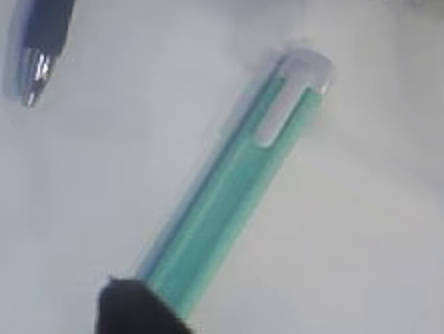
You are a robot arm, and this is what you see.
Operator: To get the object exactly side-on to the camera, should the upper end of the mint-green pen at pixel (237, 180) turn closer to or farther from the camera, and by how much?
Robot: turn it 16 deg closer to the camera
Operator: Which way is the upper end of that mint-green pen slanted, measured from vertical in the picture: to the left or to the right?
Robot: to the right
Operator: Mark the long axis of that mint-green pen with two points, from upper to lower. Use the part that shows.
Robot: (318, 54) and (159, 302)
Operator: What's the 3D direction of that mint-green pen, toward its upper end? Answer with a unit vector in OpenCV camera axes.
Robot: x=0.51, y=-0.82, z=0.27
